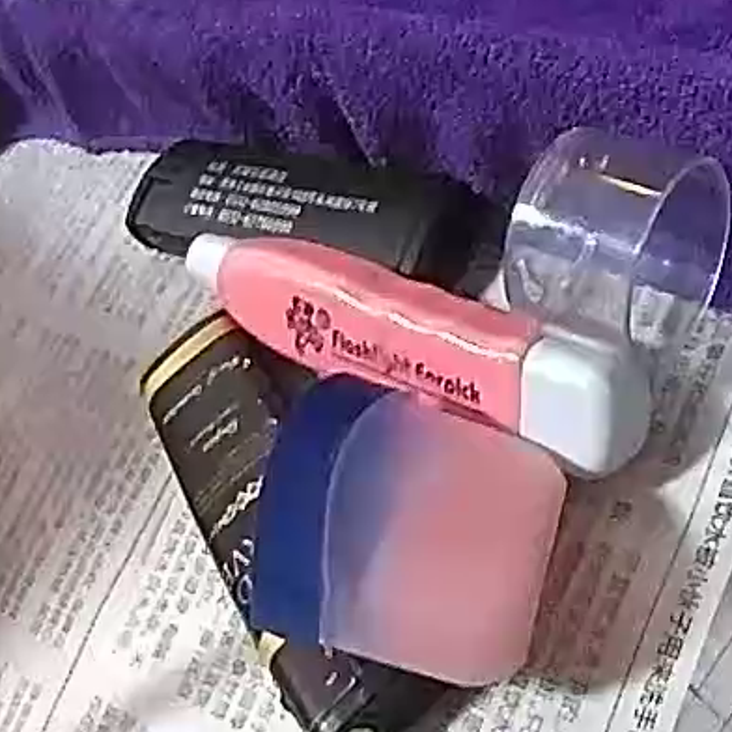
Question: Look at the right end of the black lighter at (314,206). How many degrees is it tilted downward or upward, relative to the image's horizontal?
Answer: 9 degrees downward

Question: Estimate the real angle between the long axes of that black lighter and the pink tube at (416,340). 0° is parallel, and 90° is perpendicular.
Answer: 5 degrees

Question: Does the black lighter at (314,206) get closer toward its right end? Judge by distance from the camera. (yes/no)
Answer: yes

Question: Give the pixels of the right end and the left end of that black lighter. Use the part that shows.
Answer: (499,236) and (131,178)

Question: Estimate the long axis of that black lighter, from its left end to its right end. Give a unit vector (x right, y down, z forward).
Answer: (0.74, 0.17, -0.65)

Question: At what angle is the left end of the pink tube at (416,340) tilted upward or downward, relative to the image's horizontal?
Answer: 20 degrees upward

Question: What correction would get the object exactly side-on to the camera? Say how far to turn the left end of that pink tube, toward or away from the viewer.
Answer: turn it 41 degrees toward the viewer

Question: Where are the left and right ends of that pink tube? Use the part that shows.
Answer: (186,255) and (652,420)

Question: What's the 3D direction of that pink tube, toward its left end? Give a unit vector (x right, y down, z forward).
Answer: (-0.71, -0.25, 0.66)

